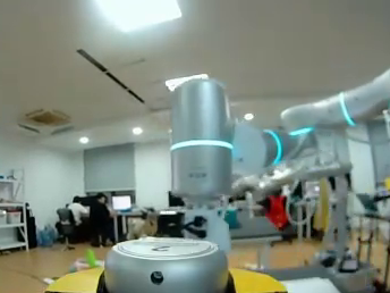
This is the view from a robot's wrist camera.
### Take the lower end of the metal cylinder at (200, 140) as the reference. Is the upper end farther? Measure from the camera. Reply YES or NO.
YES

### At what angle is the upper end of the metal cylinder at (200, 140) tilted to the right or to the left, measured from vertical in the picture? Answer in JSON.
{"direction": "left", "degrees": 1}

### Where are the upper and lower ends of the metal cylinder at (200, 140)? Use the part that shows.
(199, 79) and (200, 201)

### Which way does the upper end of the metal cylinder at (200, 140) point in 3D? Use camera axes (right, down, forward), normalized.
[0.00, -0.97, 0.23]

